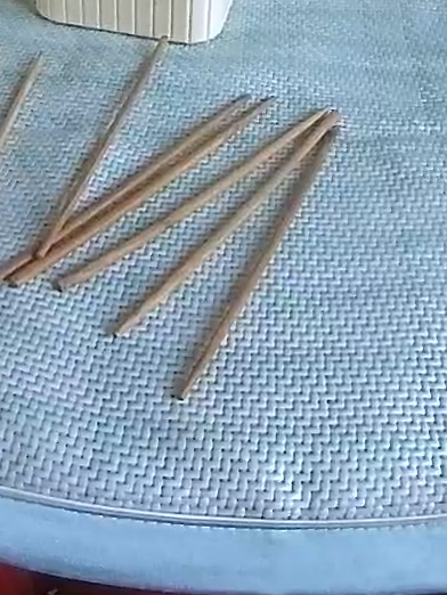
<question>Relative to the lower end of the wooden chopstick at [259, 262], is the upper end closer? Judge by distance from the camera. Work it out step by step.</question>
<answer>Ends: upper [335, 121]; lower [179, 399]
Axis, lower to upper (right, down, forward): (0.41, -0.71, 0.57)
Result: No</answer>
